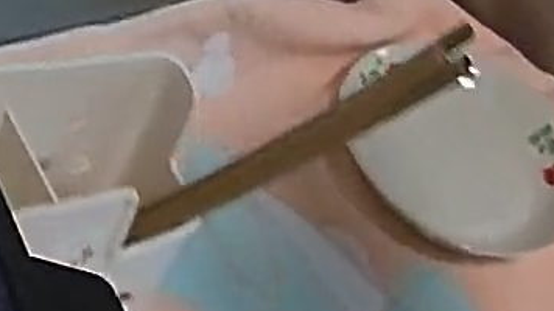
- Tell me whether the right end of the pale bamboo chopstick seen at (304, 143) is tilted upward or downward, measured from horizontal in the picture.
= Up
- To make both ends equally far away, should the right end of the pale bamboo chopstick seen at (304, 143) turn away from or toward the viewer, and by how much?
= Turn it 38 degrees away from the viewer
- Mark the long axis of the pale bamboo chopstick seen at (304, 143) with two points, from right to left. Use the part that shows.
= (477, 41) and (124, 233)
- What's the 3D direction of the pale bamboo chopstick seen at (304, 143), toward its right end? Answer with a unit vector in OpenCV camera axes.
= (0.71, -0.35, -0.61)
